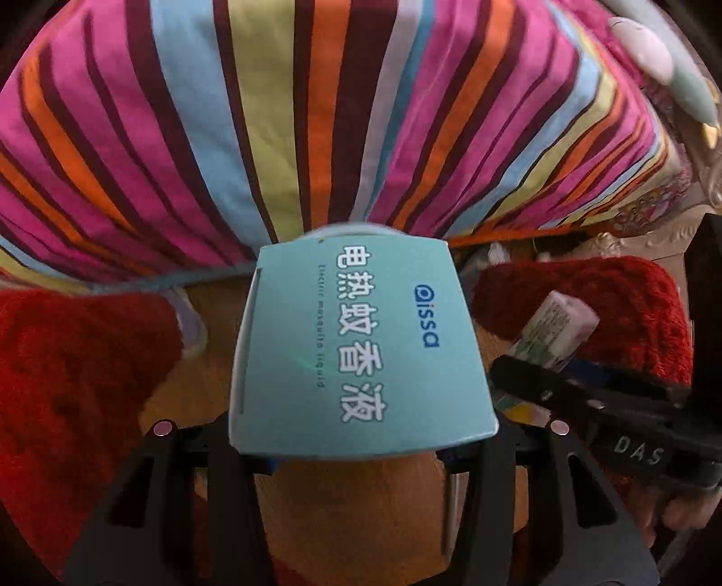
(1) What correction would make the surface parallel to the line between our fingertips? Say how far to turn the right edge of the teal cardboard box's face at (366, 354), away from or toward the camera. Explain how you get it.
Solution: Normal (right, down, forward): (0.00, -0.56, -0.83)
Line between the fingertips: (1.00, 0.01, 0.02)
Result: Turn it 1° away from the camera.
